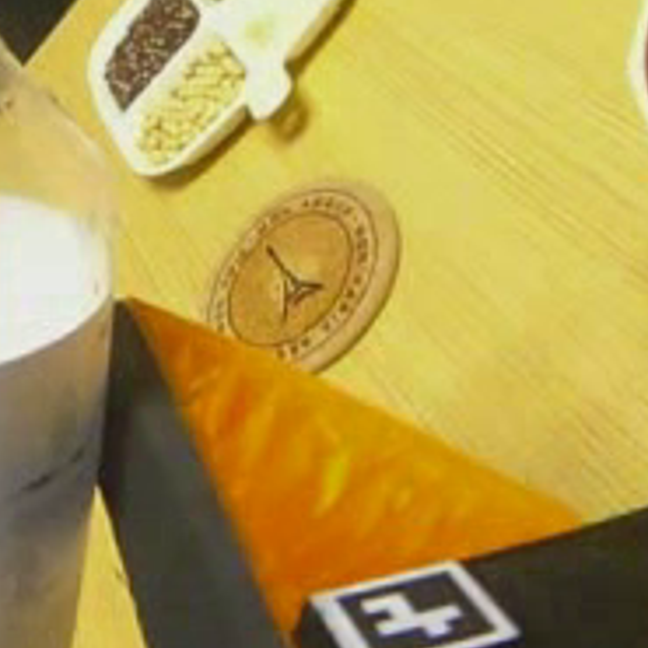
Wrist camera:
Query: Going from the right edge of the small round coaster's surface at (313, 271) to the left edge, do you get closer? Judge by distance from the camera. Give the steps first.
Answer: Normal (right, down, forward): (-0.55, -0.36, -0.76)
Result: No
